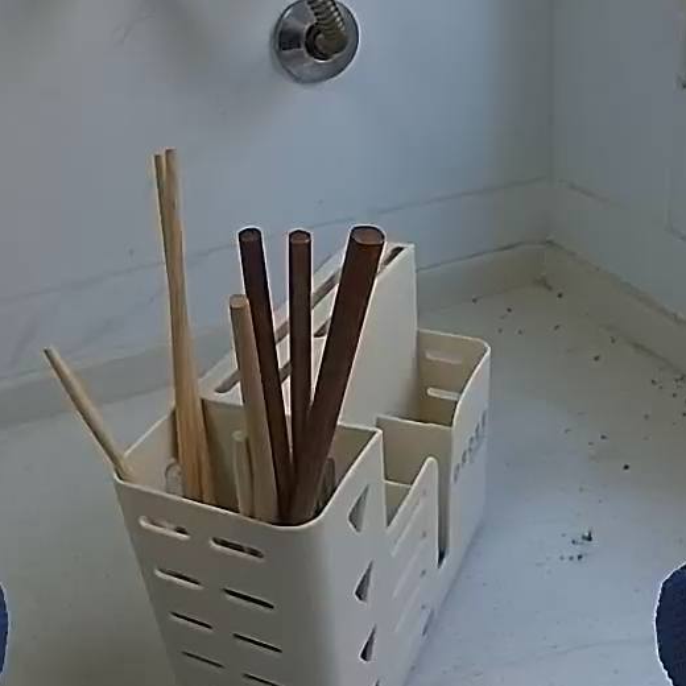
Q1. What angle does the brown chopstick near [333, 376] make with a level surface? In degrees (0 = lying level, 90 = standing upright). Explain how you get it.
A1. Ends: lower [295, 525]; upper [372, 226]
Axis, upper to lower (right, down, forward): [-0.19, 0.73, 0.66]
Up: [-0.07, -0.87, -0.49]
Result: 70 degrees

